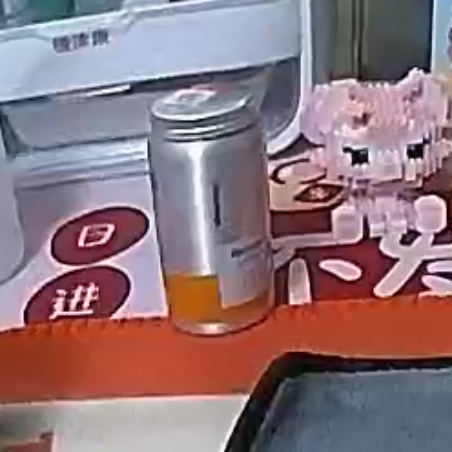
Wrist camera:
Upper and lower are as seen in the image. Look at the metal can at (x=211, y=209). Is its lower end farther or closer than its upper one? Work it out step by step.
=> Ends: lower (x=218, y=333); upper (x=206, y=86)
Axis, upper to lower (right, down, forward): (0.07, 0.93, 0.37)
Result: farther
